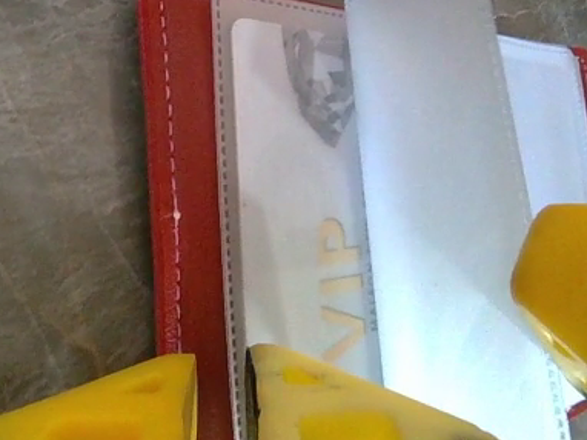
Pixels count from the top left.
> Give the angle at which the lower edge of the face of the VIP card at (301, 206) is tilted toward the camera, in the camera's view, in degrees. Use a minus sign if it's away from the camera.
4
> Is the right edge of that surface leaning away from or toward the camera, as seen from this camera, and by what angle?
42 degrees away
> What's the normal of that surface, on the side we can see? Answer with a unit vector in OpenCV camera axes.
[0.66, -0.03, -0.75]
